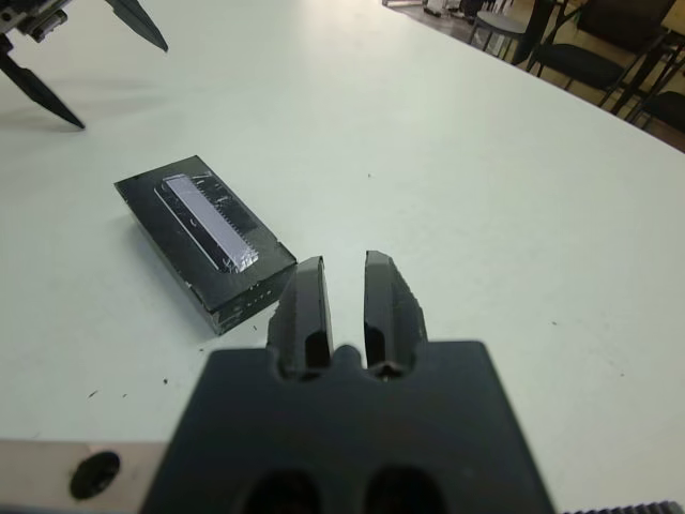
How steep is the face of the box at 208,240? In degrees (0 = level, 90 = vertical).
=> 1 degree
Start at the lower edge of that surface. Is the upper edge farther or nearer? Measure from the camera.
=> farther
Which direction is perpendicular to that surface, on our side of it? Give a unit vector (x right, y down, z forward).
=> x=0.10, y=-0.64, z=-0.76
